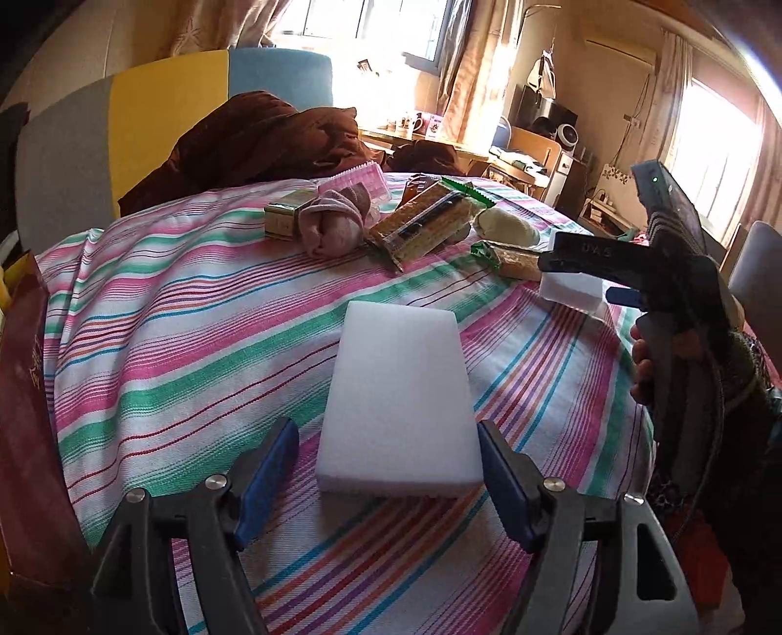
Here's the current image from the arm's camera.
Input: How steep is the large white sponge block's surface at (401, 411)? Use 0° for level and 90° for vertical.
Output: 4 deg
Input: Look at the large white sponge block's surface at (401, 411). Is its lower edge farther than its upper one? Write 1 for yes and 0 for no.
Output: 0
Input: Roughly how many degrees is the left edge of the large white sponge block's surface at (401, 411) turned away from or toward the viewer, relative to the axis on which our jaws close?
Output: 6 deg toward the viewer
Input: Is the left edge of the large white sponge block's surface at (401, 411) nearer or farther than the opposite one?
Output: nearer
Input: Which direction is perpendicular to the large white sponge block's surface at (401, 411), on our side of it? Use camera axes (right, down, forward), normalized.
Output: [0.13, -0.76, -0.64]
